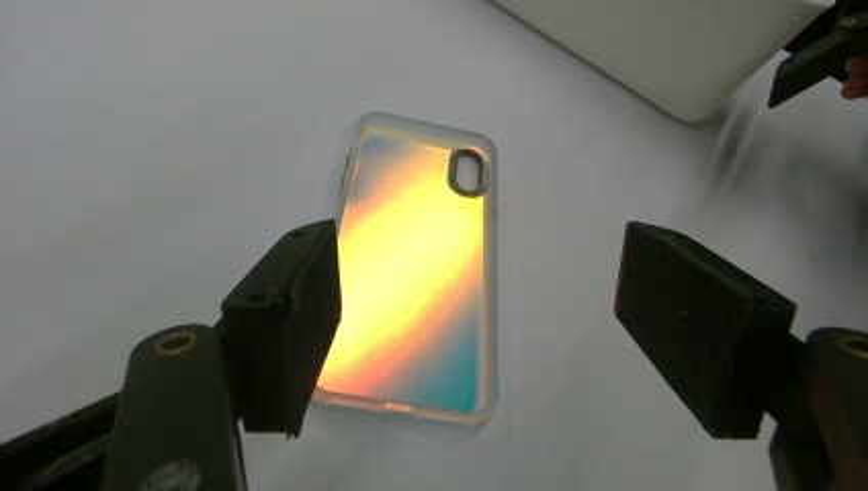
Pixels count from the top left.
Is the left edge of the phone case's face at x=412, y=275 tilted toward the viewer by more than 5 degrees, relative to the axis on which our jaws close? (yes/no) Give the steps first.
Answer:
Normal (right, down, forward): [0.24, -0.52, -0.82]
Line between the fingertips: [1.00, 0.00, 0.00]
Result: Yes
